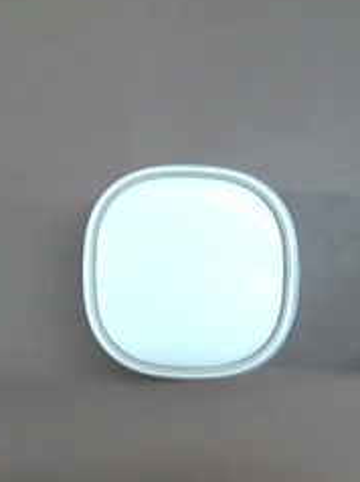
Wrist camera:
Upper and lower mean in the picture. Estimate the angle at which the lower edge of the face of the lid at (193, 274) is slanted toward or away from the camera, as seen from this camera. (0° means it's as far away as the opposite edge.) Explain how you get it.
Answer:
Normal (right, down, forward): (-0.09, -0.07, -0.99)
Result: 1° toward.
